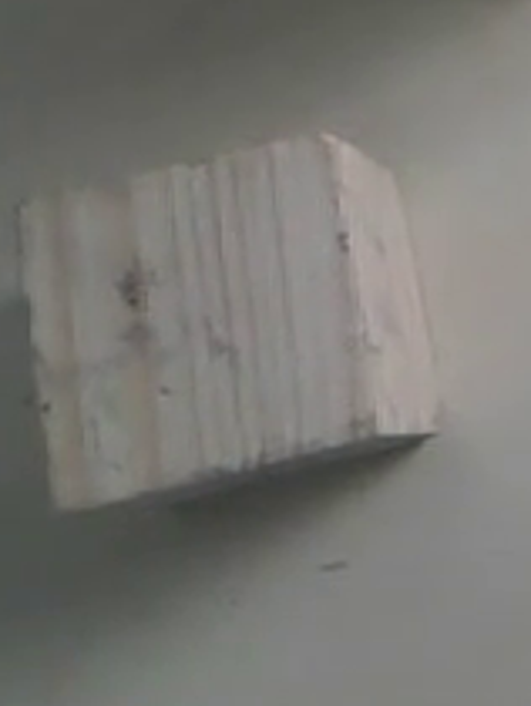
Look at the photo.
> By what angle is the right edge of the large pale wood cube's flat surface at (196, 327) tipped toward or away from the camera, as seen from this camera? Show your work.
Normal (right, down, forward): [-0.28, -0.09, -0.96]
Result: 18 degrees toward.
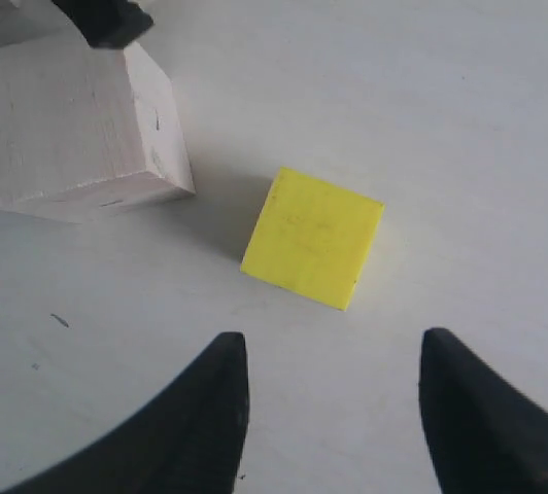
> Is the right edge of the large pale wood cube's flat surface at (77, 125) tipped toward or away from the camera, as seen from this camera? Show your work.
Normal (right, down, forward): [-0.14, -0.04, -0.99]
Result: Toward.
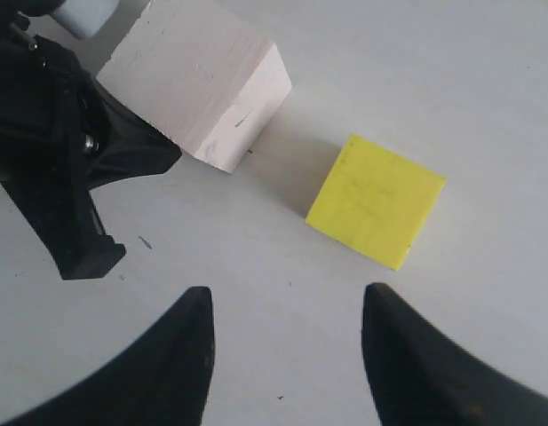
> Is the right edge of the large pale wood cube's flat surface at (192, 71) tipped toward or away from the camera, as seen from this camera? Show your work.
Normal (right, down, forward): [-0.19, -0.02, -0.98]
Result: Toward.
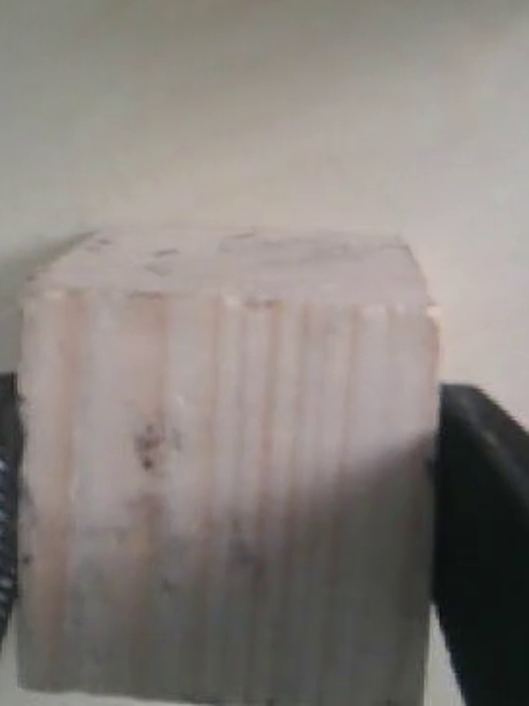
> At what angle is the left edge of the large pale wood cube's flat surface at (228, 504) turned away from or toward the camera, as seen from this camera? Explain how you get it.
Normal (right, down, forward): [-0.04, 0.20, -0.98]
Result: 4 degrees away.
